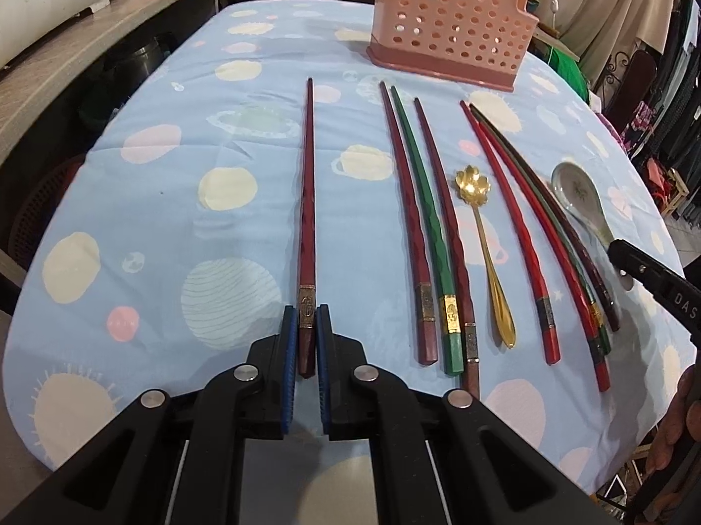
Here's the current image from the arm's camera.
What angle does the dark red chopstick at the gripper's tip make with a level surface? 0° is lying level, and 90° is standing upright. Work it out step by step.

Ends: upper (309, 78); lower (305, 377)
Axis, lower to upper (right, down, forward): (-0.06, -0.87, 0.49)
Up: (0.16, -0.47, -0.87)
Result: 2 deg

